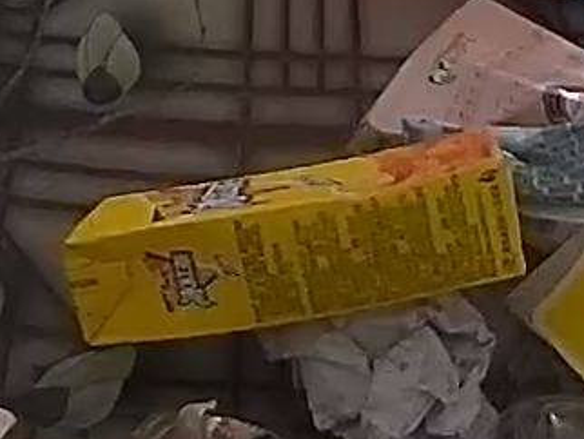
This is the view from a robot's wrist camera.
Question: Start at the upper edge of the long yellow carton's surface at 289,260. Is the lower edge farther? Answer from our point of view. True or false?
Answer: True

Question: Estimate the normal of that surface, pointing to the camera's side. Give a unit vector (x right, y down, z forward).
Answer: [-0.09, 0.32, -0.94]

